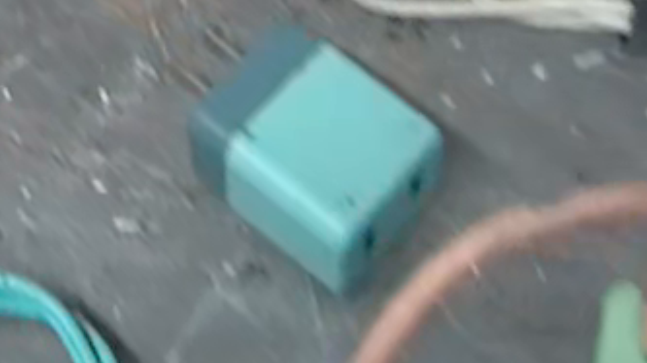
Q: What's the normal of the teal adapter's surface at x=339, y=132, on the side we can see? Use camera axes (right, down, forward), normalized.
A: x=0.03, y=-0.51, z=-0.86
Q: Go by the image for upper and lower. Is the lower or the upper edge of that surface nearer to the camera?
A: The lower edge
